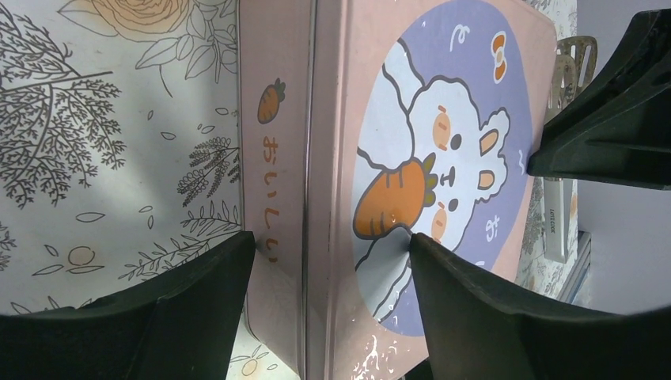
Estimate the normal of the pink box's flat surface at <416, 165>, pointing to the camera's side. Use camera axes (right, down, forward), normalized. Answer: (0.67, 0.19, -0.72)
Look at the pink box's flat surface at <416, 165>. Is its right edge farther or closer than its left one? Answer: Farther.
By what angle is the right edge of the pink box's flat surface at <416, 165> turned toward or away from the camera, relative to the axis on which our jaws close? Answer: Away by 42°.
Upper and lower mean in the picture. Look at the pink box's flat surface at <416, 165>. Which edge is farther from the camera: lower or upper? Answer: Lower.
